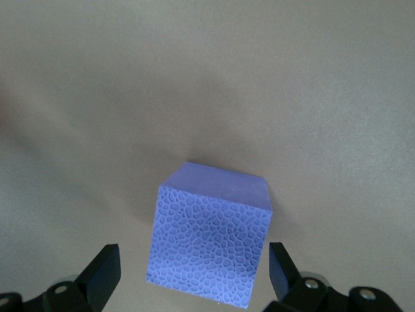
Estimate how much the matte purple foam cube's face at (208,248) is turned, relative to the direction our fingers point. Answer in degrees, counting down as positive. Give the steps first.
Normal (right, down, forward): [-0.15, 0.13, -0.98]
Fingers: [0.01, -0.12, 0.99]
Result: 1
